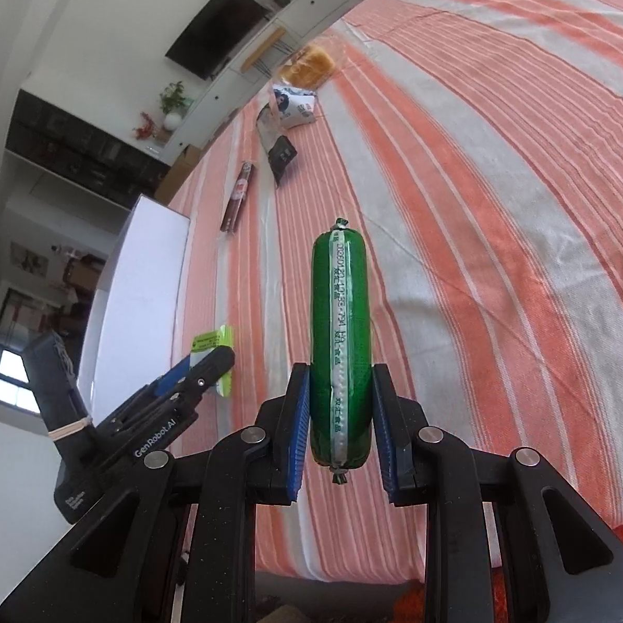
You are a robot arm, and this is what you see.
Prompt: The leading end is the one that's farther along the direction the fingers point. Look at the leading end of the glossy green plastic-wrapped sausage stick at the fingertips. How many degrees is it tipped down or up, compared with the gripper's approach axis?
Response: up by 53°

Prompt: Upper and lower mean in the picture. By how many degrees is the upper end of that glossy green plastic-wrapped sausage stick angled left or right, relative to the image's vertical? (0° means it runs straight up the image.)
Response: left by 2°

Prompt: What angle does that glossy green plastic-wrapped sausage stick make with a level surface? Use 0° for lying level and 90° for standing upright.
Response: 3°

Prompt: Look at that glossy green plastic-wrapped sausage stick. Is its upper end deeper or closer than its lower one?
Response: deeper

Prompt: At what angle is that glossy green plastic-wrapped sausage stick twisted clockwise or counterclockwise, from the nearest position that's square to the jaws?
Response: counterclockwise by 2°

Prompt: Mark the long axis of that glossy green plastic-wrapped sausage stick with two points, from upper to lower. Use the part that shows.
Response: (337, 217) and (344, 484)

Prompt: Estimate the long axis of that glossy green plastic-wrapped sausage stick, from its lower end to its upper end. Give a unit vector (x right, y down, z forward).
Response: [0.00, -0.95, 0.32]

